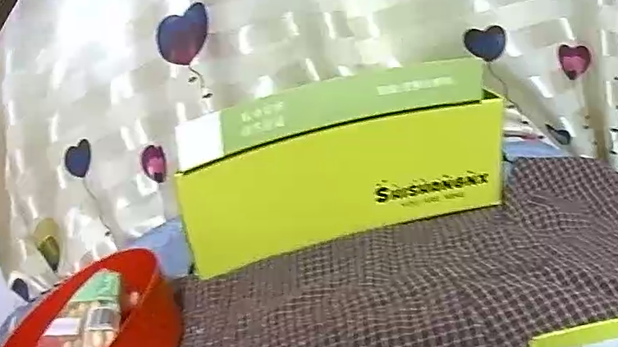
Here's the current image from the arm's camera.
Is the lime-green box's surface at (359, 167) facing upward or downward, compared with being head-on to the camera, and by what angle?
17° down
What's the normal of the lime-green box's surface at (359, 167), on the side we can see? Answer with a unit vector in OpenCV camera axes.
x=-0.01, y=0.30, z=-0.95
